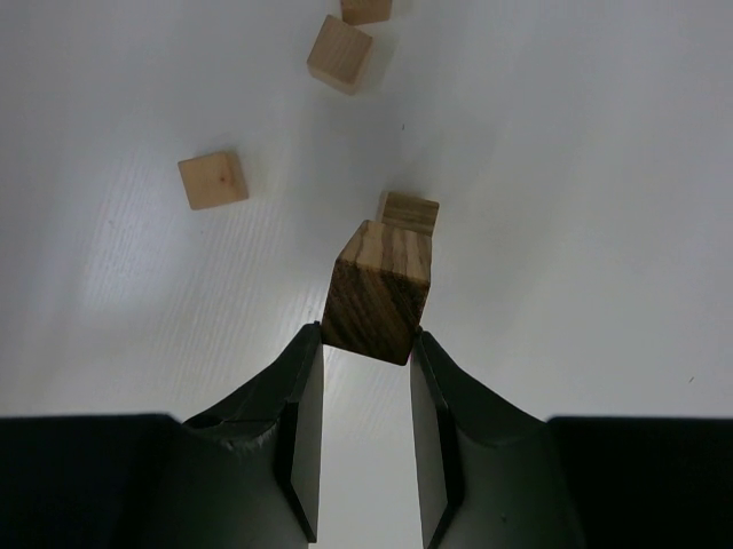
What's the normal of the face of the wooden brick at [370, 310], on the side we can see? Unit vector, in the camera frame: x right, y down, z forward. [-0.15, 0.29, -0.94]
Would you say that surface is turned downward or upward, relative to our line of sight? Down
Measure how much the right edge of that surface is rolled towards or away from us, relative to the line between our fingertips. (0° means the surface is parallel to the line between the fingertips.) Towards by 8°
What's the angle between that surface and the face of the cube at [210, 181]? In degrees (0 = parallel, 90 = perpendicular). 13°
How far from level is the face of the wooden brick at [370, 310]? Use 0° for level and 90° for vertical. 12°
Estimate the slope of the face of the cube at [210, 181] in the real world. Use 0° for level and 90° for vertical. 1°
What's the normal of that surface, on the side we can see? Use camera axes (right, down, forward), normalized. [0.05, 0.18, -0.98]
